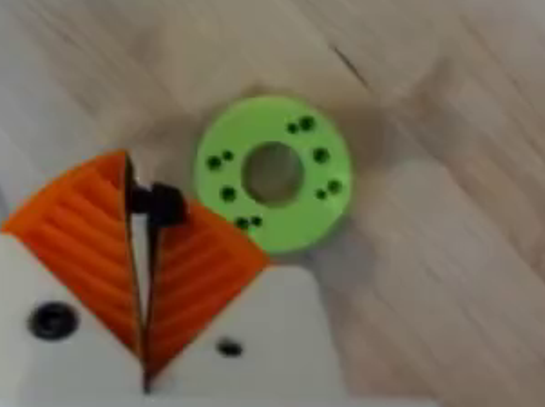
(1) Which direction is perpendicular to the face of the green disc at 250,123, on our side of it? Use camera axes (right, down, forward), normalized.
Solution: [0.11, 0.14, -0.98]
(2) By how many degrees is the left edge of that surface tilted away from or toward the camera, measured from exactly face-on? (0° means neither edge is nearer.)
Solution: 5° toward
